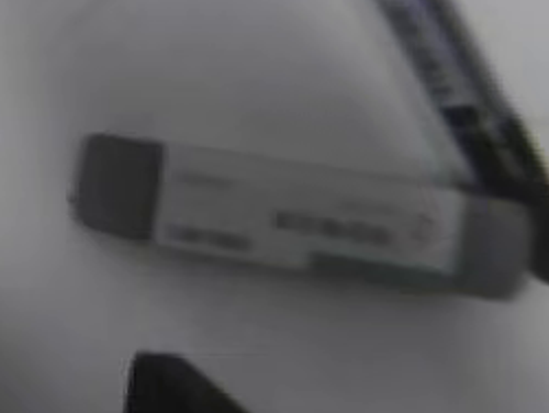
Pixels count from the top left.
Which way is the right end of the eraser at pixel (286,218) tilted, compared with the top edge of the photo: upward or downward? downward
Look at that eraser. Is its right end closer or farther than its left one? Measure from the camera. farther
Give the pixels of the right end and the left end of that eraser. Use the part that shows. (530,255) and (76,186)
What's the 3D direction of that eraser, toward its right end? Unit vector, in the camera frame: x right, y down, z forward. [0.95, 0.14, 0.26]
